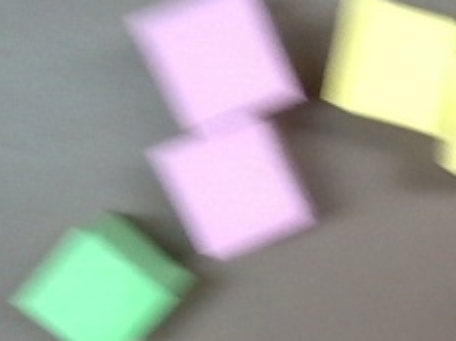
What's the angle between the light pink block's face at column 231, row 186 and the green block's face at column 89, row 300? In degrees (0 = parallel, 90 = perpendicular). 2°
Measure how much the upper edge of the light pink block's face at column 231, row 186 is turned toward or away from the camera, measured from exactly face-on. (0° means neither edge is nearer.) 5° toward
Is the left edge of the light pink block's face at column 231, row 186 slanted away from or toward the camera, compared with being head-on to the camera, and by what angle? 8° away
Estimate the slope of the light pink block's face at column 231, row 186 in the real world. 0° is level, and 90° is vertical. 1°
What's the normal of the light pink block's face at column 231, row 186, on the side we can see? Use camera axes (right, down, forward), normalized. x=-0.14, y=0.07, z=-0.99
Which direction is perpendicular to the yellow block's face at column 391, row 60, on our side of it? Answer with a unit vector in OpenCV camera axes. x=-0.14, y=0.07, z=-0.99
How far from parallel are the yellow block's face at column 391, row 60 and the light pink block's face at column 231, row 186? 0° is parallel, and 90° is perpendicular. 0°
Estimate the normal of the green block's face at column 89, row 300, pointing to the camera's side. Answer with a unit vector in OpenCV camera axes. x=-0.16, y=0.04, z=-0.99
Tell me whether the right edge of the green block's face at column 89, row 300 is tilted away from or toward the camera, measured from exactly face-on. toward
